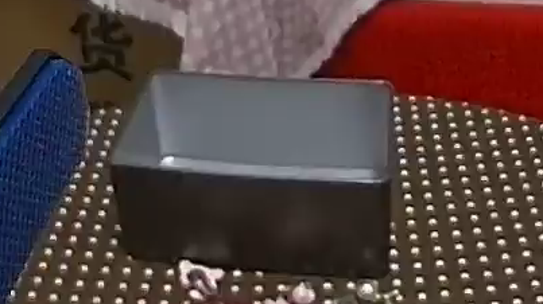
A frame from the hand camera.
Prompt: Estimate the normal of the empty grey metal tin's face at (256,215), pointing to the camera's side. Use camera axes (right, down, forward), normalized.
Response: x=-0.15, y=0.59, z=-0.79

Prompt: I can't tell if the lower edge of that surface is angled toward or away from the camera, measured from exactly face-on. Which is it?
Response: away

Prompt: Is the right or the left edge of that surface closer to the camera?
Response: right

